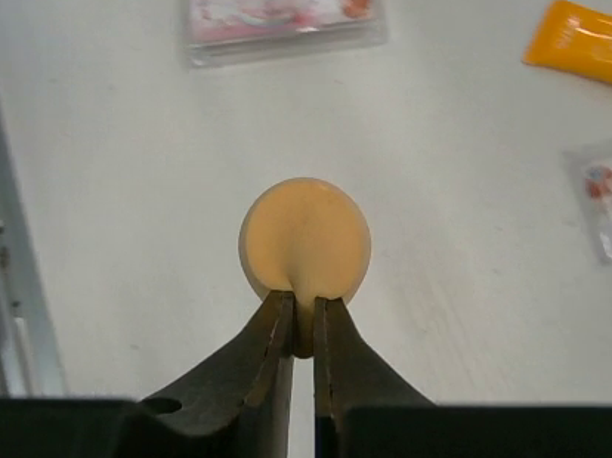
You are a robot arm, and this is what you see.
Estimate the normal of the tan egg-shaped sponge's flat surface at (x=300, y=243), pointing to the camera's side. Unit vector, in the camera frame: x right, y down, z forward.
[-0.07, -0.20, -0.98]
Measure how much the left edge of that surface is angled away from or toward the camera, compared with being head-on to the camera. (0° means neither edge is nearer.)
5 deg away from the camera
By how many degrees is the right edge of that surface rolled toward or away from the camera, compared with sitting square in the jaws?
2 deg toward the camera
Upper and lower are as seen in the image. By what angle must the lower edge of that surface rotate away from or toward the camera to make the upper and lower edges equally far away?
turn it 10 deg away from the camera
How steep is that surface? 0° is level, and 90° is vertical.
3 deg
